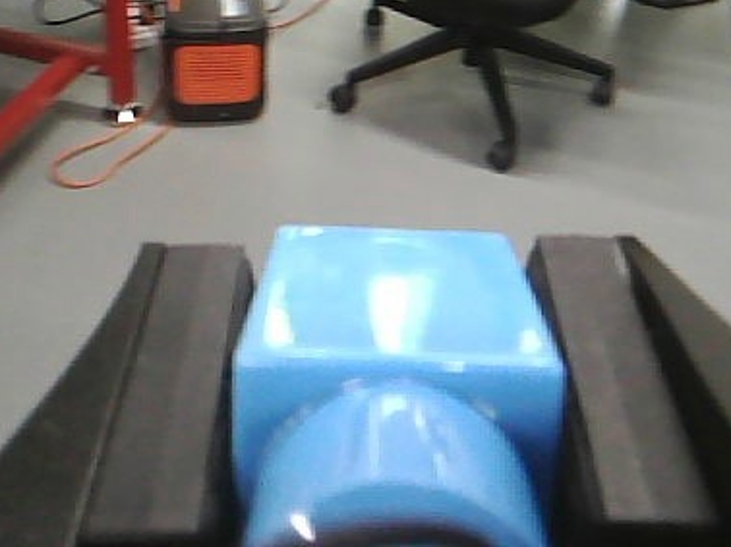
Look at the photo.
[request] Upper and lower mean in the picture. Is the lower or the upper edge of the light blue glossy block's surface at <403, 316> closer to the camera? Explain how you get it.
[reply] Normal (right, down, forward): [0.06, -0.80, -0.59]
Result: lower
